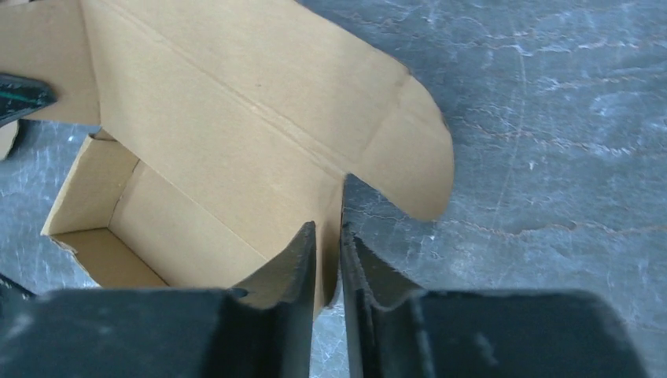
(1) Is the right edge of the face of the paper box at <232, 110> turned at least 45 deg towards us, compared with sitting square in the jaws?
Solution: No.
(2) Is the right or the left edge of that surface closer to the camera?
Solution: The right edge.
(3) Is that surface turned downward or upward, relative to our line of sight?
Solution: Downward.
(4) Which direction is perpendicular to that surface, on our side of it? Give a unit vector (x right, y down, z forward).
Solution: (-0.47, 0.38, -0.79)
